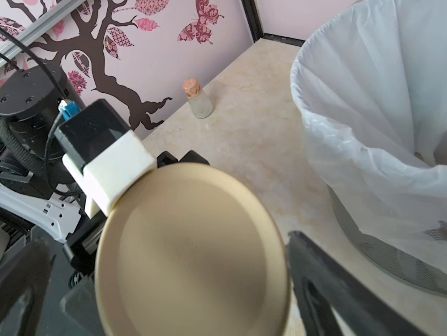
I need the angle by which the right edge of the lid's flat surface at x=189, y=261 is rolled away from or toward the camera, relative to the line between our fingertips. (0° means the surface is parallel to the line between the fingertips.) 7° toward the camera.
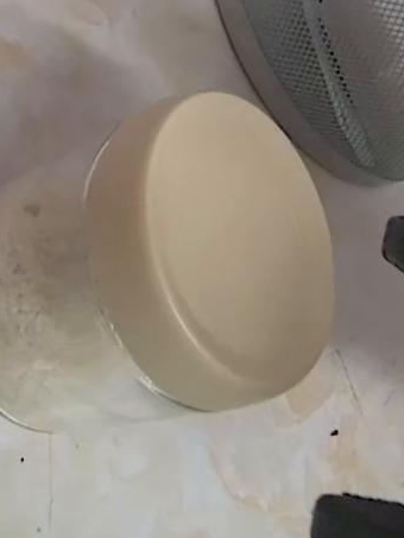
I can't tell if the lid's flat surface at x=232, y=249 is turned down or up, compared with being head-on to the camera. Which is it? Up.
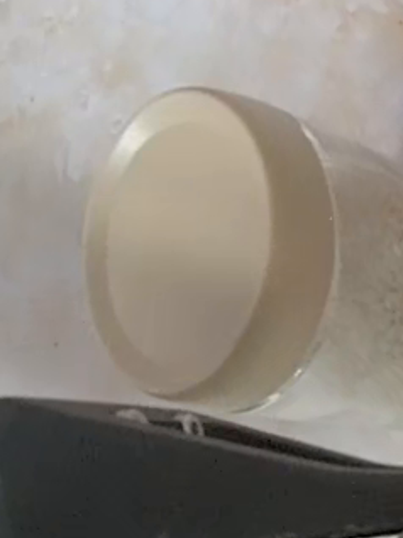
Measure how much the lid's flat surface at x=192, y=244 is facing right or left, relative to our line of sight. 48° left.
